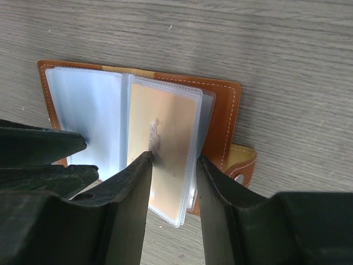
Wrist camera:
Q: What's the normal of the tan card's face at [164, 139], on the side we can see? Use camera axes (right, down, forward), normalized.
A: [-0.54, 0.22, -0.81]
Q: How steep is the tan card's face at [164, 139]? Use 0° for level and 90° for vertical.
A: 12°.
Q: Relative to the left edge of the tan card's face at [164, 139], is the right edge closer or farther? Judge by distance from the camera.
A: Closer.
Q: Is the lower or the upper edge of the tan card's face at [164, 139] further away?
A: Lower.
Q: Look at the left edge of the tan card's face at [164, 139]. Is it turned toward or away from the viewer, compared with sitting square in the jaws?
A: Away.
